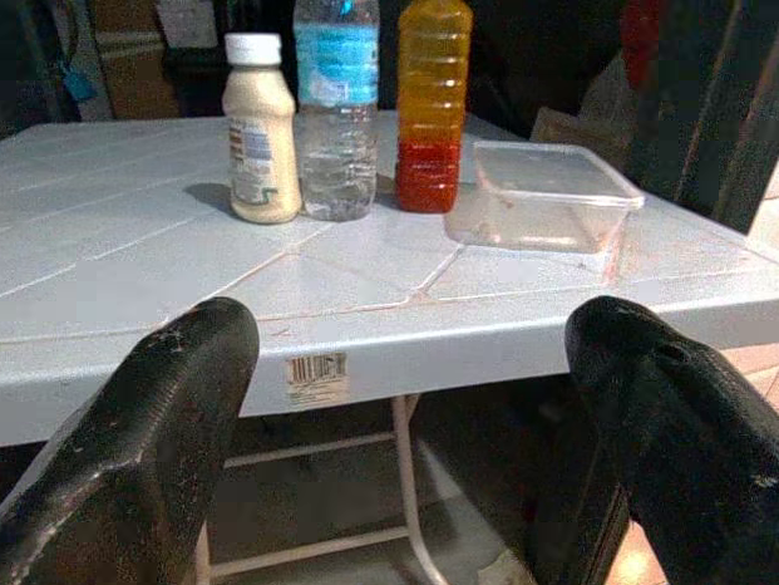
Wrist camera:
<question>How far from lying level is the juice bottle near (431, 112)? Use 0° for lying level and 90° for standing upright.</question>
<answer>90°</answer>
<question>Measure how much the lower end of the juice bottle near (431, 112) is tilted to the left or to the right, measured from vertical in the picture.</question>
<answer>3° left</answer>
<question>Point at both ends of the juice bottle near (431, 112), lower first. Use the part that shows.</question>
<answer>(426, 212) and (437, 0)</answer>
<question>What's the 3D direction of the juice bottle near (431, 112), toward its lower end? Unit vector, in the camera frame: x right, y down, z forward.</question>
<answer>[-0.02, 0.89, 0.45]</answer>
